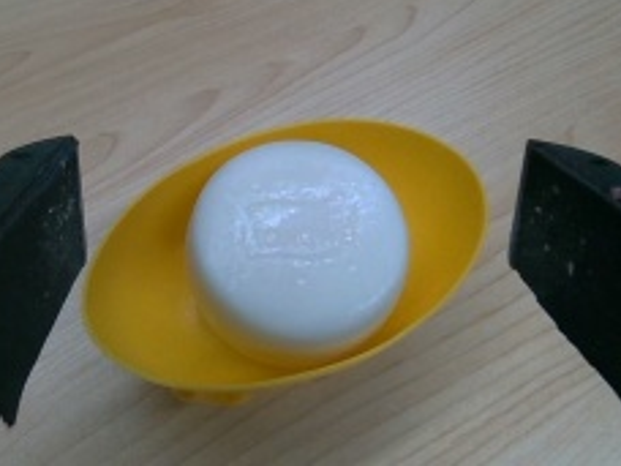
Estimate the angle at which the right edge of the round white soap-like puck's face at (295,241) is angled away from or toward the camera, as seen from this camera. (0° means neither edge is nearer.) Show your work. Normal (right, down, forward): x=0.10, y=-0.40, z=-0.91
Result: away by 5 deg
